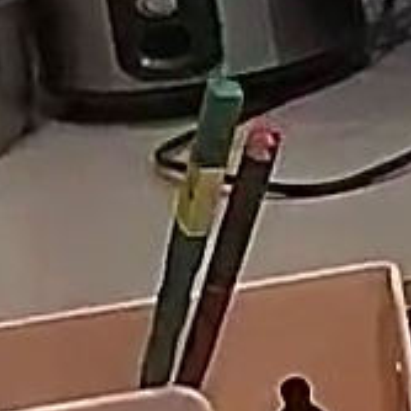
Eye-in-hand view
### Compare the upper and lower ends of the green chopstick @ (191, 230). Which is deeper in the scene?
The lower end.

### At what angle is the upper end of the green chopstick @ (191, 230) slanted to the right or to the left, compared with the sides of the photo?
14 degrees to the right.

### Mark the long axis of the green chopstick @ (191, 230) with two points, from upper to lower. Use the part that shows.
(229, 72) and (152, 388)

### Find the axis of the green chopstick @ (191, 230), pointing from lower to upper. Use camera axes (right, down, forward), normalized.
x=0.19, y=-0.77, z=-0.61

